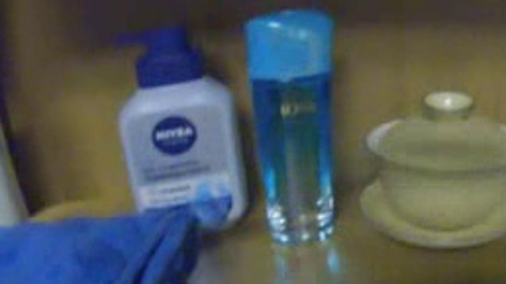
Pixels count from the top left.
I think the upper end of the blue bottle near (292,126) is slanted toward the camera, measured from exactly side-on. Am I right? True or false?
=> True.
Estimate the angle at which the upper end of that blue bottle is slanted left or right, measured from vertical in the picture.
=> 3 degrees left.
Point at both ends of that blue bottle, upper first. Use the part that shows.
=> (289,10) and (302,243)
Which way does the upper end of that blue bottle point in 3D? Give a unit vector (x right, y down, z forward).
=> x=-0.12, y=-0.90, z=-0.42
